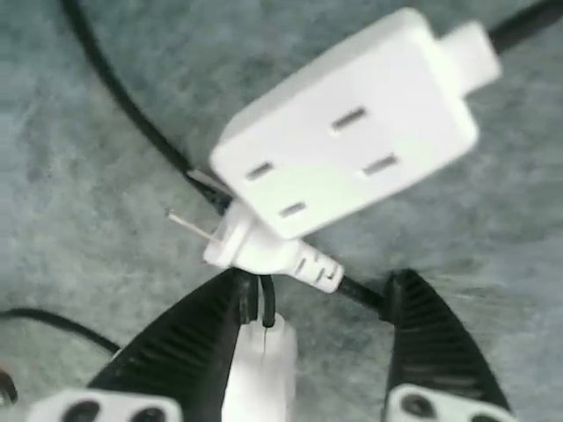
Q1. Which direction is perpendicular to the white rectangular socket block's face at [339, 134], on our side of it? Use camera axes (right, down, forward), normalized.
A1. [-0.20, 0.56, -0.81]

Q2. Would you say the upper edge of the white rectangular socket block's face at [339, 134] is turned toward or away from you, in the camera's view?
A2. Toward

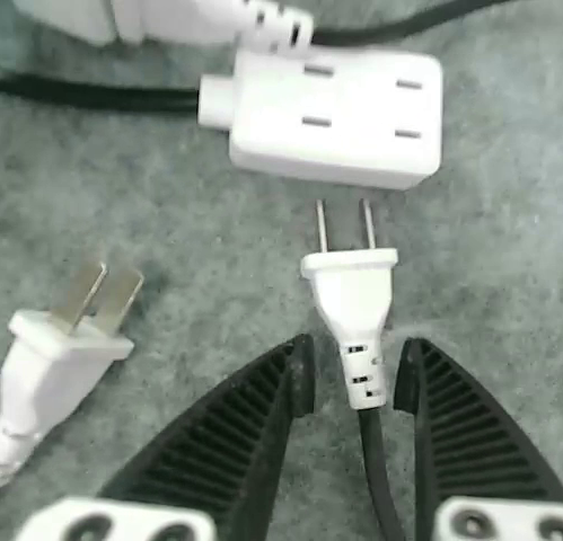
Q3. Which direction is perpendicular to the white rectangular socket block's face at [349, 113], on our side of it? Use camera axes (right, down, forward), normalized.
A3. [0.11, -0.05, -0.99]

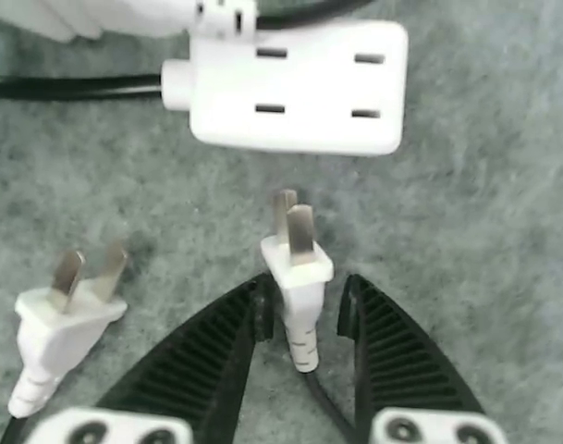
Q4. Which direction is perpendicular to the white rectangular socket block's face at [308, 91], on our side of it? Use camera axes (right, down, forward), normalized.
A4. [0.02, 0.15, -0.99]

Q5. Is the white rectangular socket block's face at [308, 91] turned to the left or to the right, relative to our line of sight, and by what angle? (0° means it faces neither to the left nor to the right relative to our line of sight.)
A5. Right by 5 degrees

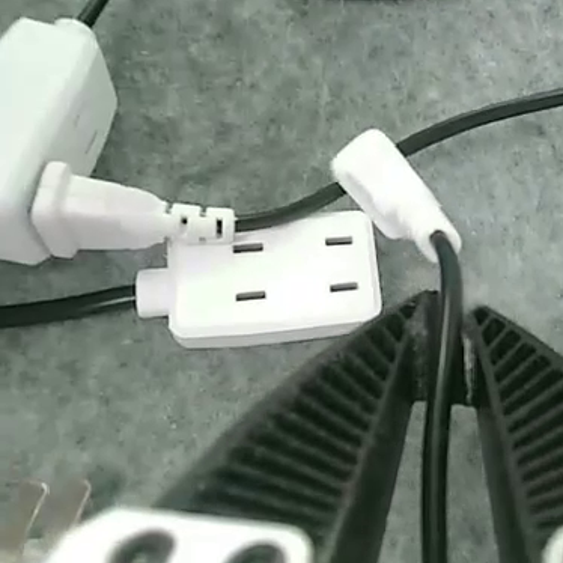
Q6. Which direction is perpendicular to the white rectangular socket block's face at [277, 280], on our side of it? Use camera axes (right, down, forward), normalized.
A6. [0.03, -0.22, -0.97]

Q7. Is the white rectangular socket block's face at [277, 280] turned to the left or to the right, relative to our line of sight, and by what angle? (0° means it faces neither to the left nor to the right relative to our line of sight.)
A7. Right by 1 degree

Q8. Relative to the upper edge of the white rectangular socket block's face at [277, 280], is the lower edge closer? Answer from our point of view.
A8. Yes

